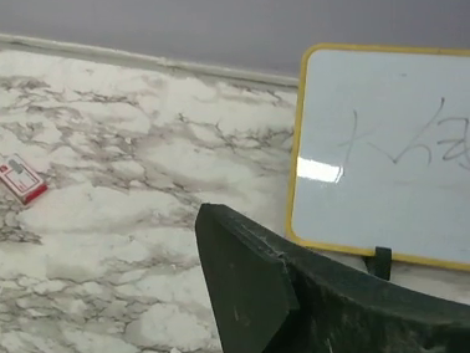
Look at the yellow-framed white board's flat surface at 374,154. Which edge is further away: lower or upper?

The upper edge

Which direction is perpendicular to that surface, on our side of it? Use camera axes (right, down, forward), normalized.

[0.04, -0.09, -0.99]

